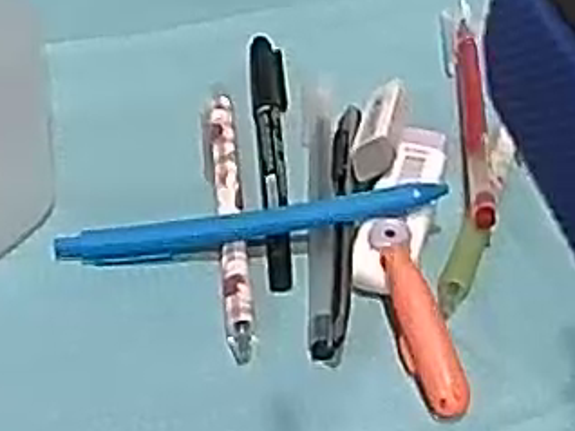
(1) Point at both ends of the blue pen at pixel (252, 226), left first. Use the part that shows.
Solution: (55, 251) and (447, 188)
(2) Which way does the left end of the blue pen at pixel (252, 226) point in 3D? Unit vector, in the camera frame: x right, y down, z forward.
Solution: [-0.99, 0.16, -0.03]
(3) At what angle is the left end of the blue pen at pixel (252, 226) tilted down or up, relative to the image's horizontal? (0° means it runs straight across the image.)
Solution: 9° down
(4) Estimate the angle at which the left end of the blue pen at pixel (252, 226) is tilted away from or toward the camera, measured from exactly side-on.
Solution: 0°
